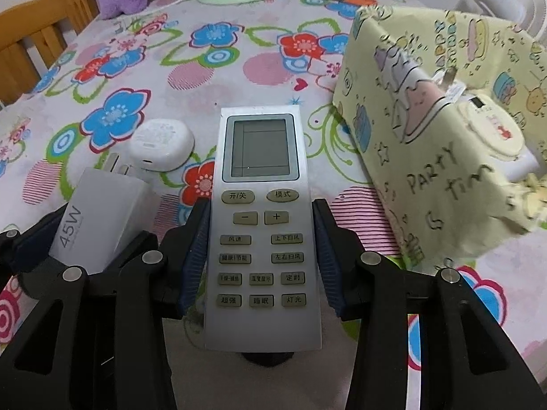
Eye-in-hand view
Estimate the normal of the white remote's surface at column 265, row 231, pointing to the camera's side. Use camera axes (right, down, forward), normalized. (-0.04, -0.41, -0.91)
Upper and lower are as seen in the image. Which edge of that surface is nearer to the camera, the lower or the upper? lower
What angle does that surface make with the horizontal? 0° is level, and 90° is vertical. 4°
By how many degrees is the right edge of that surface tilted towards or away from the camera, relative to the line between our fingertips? 5° towards
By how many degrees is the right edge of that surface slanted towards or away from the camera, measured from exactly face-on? 4° towards
